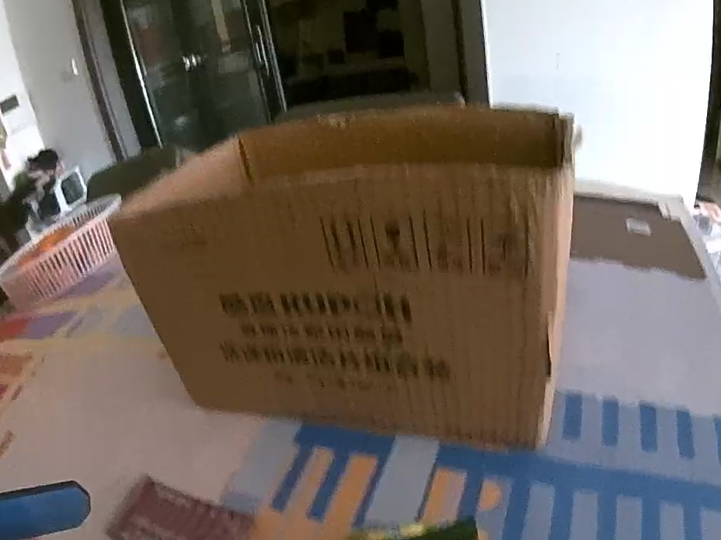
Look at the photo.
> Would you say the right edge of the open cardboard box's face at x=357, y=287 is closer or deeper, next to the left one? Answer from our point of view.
Closer
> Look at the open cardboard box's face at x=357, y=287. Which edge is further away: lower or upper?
Lower
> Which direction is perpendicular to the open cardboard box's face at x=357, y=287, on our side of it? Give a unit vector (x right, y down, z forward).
(-0.35, 0.51, -0.78)
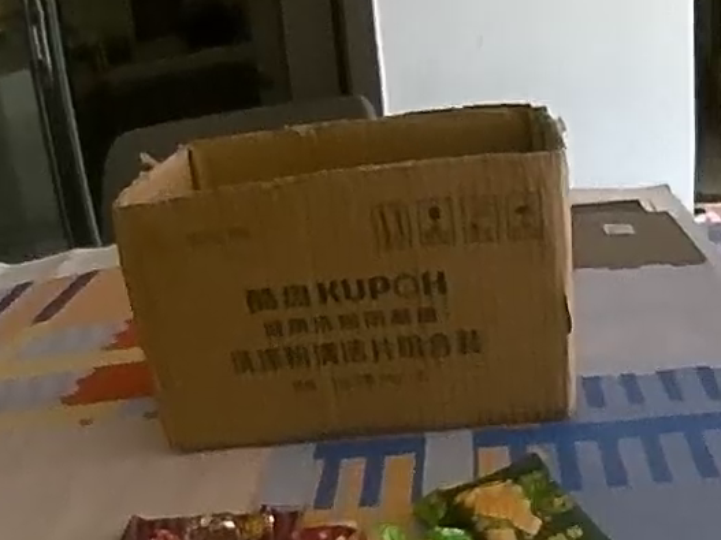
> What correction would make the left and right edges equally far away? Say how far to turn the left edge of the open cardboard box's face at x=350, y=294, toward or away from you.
Turn it 8 degrees toward me
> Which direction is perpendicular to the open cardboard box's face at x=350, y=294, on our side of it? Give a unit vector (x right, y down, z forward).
(-0.11, 0.37, -0.92)
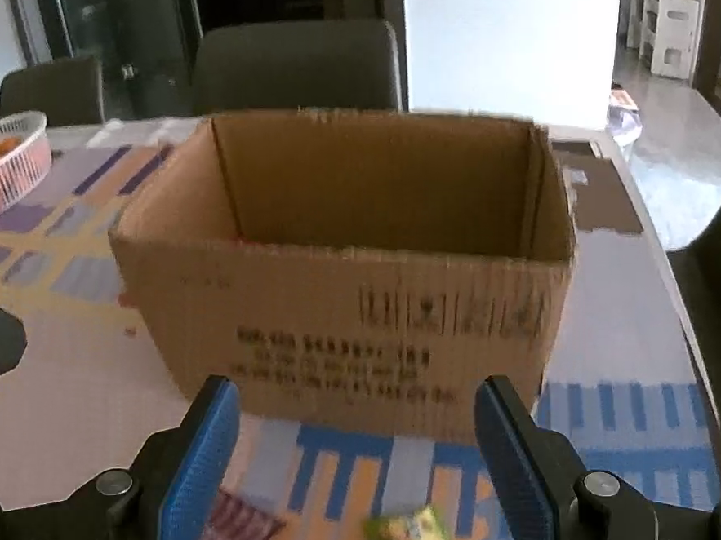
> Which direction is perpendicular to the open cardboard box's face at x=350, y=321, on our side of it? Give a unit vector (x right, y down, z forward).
(-0.20, 0.67, -0.72)
